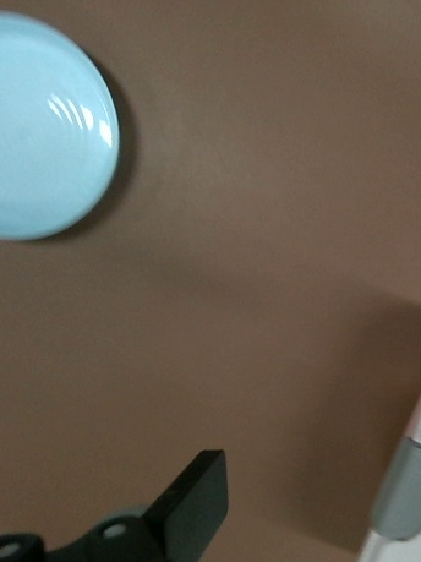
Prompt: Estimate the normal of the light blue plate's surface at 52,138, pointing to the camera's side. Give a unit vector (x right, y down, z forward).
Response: [-0.34, 0.05, -0.94]

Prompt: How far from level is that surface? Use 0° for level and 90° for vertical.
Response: 2°

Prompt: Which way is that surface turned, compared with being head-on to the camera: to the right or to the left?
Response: left

